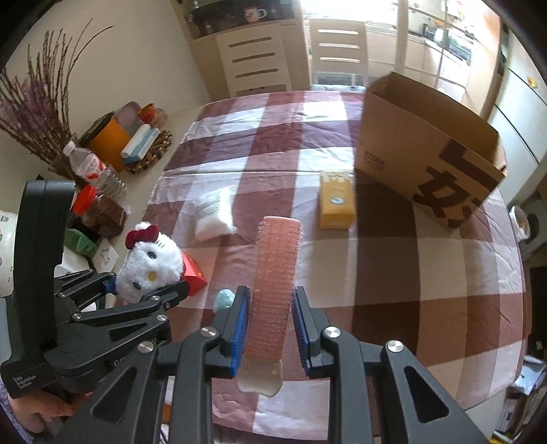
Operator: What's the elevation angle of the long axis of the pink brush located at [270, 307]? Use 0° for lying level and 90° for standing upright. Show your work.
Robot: Ends: upper [280, 217]; lower [259, 396]
Axis, lower to upper (right, down, forward): (0.11, -0.98, 0.18)
Up: (-0.16, -0.48, -0.86)
Result: 18 deg
